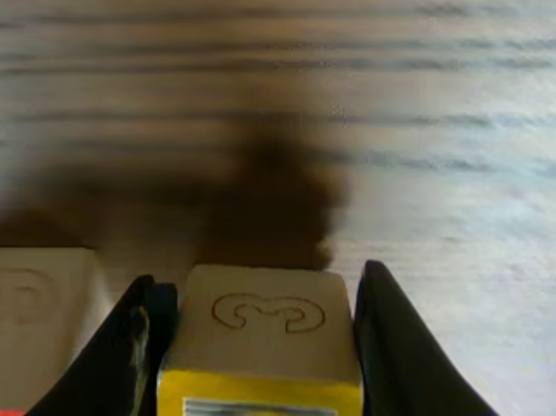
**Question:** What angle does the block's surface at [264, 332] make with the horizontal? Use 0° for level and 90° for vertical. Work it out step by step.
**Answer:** Normal (right, down, forward): x=0.03, y=-0.85, z=-0.53
Up: x=0.04, y=0.72, z=-0.69
Result: 76°

